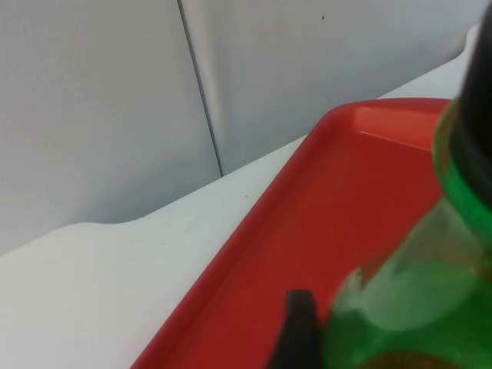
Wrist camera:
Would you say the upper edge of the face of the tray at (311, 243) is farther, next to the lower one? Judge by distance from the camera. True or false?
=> true
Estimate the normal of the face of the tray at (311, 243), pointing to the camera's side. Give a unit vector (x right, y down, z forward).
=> x=-0.12, y=-0.67, z=-0.73
